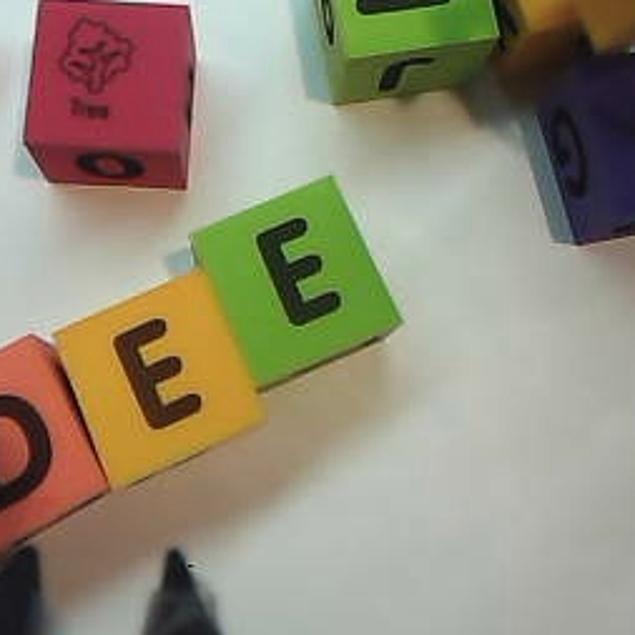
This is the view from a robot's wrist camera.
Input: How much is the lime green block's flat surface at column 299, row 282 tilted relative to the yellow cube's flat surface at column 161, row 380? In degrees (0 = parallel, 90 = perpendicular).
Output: 1°
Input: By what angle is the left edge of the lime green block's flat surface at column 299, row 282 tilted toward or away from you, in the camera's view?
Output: 4° toward me
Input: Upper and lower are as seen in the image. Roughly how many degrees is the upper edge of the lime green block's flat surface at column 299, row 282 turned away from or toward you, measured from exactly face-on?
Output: 8° away from me
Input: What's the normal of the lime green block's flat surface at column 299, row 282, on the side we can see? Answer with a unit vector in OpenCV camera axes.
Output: (0.08, -0.11, -0.99)
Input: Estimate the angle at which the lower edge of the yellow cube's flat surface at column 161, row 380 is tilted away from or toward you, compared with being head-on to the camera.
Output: 4° toward me
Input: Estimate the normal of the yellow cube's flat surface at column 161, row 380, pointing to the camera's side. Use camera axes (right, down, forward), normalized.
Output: (0.07, -0.13, -0.99)
